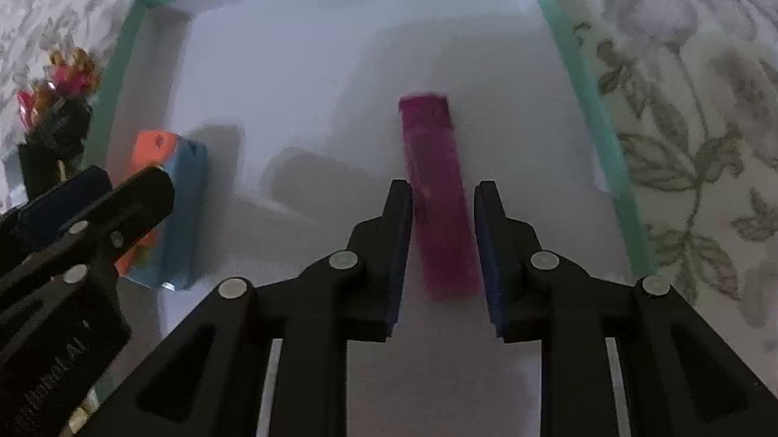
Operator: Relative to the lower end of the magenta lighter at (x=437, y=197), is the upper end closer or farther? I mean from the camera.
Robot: Farther
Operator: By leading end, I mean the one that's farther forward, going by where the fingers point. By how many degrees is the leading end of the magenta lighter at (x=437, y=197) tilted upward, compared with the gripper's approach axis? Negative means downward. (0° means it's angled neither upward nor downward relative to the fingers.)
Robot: 50
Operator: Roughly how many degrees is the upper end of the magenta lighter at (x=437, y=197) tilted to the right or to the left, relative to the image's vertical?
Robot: Left by 11°
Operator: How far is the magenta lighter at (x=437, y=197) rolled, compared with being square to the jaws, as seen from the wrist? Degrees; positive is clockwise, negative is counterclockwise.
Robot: -13
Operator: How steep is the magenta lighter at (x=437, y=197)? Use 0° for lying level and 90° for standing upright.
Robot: 3°
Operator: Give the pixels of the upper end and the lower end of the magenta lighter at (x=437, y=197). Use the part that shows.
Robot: (x=419, y=93) and (x=457, y=300)
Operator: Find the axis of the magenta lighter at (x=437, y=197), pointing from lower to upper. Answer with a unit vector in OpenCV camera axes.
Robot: x=-0.14, y=-0.98, z=0.13
